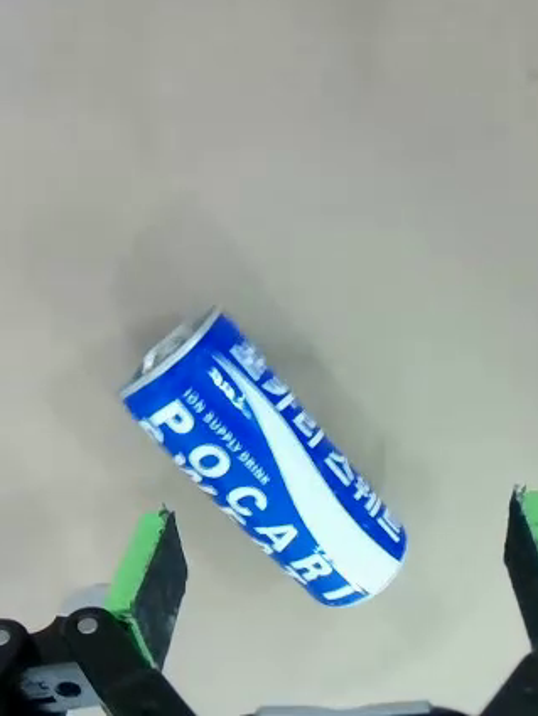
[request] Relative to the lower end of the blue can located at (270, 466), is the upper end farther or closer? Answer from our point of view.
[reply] closer
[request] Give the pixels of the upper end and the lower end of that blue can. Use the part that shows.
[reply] (164, 338) and (381, 589)
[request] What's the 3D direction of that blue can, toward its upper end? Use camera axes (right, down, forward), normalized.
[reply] [-0.59, -0.76, -0.26]
